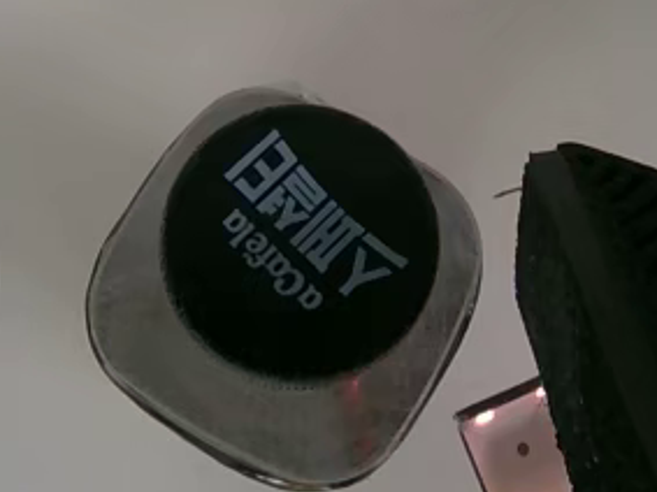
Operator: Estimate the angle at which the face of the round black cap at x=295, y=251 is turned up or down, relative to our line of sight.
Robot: up by 7°
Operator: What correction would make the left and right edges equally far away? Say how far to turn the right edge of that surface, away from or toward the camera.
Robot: turn it toward the camera by 4°
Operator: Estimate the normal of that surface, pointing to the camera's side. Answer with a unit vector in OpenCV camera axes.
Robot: x=0.11, y=-0.14, z=-0.98
